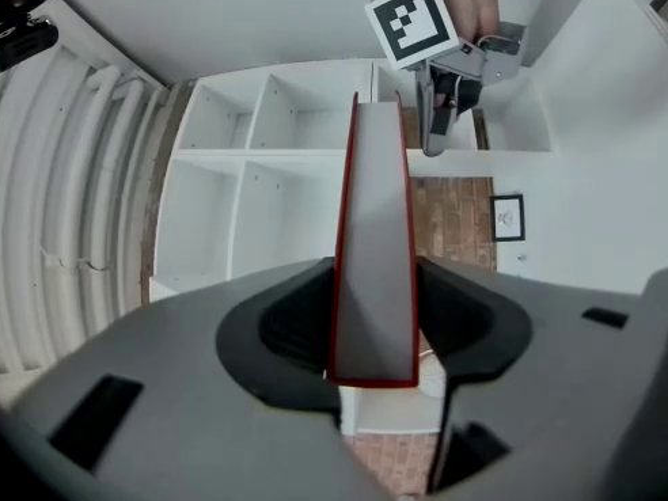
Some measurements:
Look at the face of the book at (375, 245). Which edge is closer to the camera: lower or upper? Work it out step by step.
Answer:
Normal (right, down, forward): [-0.20, -0.18, -0.96]
Result: lower
